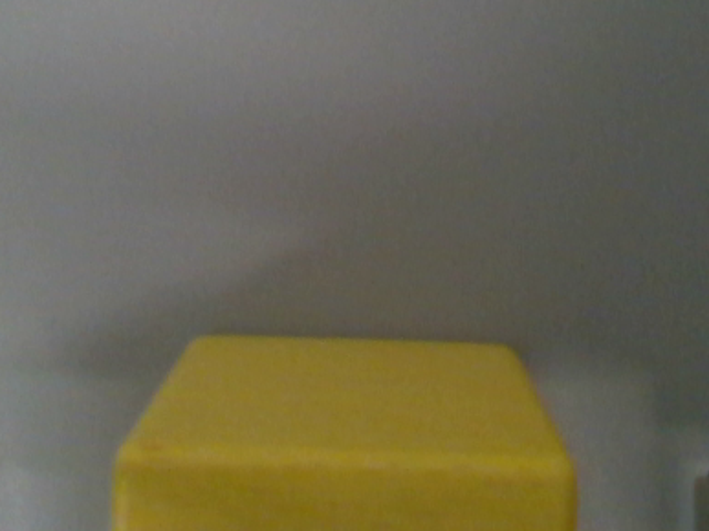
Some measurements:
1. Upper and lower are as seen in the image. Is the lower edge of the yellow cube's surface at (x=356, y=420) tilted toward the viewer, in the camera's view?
yes
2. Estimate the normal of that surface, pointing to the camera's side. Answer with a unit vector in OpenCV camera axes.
(0.03, -0.98, -0.21)
